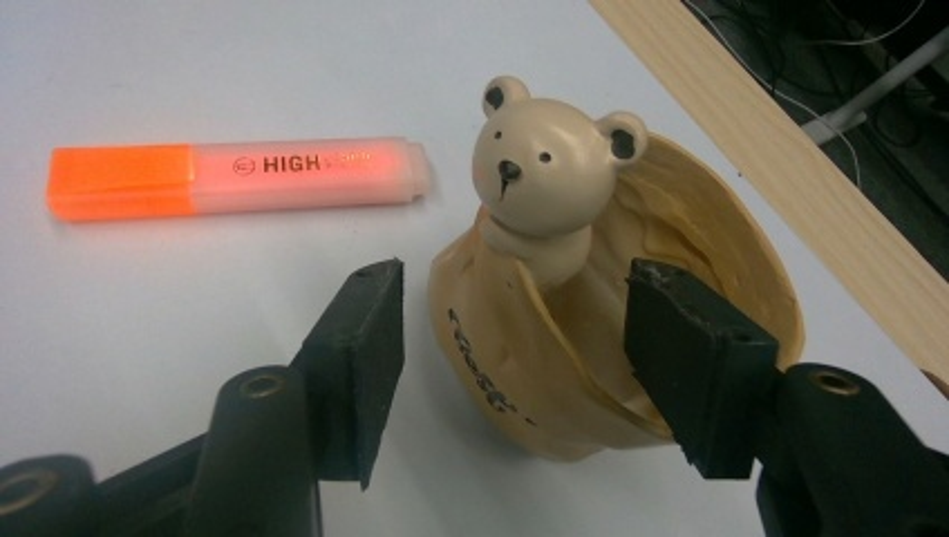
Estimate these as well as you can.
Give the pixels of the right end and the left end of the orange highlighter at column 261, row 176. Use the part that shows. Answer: column 428, row 167 and column 44, row 188
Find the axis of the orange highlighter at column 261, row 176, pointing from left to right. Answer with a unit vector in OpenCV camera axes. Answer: [0.95, -0.11, 0.29]
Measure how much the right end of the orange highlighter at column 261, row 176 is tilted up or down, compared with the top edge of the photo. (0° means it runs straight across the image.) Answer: Up by 3 deg.
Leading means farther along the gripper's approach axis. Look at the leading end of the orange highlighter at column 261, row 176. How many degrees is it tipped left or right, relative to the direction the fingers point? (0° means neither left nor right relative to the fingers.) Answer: Right by 72 deg.
